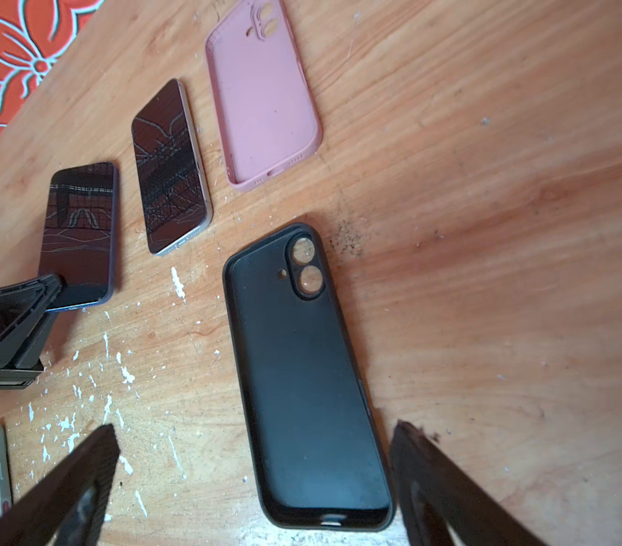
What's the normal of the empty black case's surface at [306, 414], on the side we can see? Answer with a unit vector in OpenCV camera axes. x=-0.40, y=-0.12, z=-0.91
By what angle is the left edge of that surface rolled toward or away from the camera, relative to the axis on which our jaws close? away by 35 deg
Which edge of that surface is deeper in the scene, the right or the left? left
